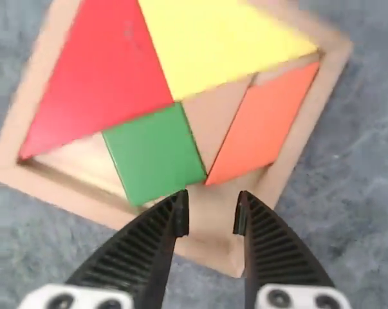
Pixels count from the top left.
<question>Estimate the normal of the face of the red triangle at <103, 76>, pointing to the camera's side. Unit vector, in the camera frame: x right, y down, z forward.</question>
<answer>x=0.07, y=0.12, z=-0.99</answer>
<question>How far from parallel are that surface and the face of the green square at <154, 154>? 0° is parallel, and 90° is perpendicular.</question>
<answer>1°</answer>
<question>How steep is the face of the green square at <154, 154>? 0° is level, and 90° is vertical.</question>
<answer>0°</answer>
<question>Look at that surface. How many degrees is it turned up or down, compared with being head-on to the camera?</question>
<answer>6° down</answer>
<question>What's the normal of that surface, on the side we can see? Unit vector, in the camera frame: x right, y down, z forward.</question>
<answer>x=0.06, y=0.11, z=-0.99</answer>
